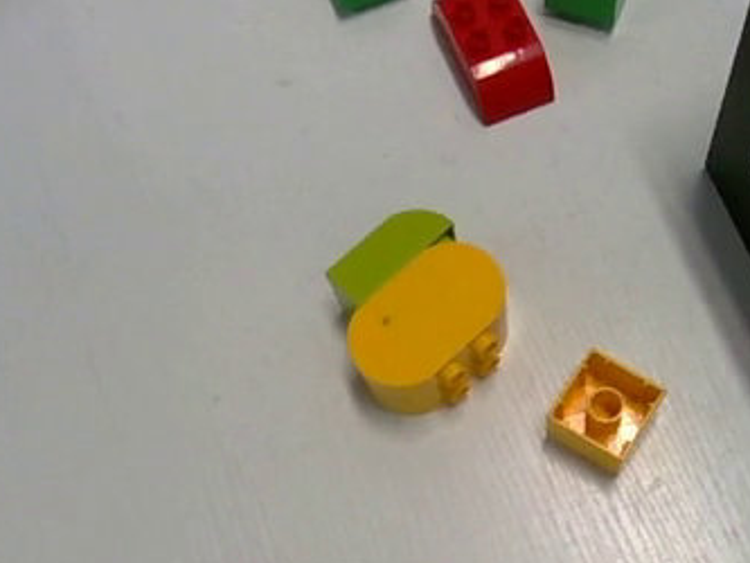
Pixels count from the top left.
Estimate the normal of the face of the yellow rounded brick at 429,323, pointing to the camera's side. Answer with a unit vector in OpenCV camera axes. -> [-0.17, -0.44, -0.88]
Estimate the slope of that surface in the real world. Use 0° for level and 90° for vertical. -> 1 degree.
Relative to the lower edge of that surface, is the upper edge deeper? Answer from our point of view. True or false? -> True.
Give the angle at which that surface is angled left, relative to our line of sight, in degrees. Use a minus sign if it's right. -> 8
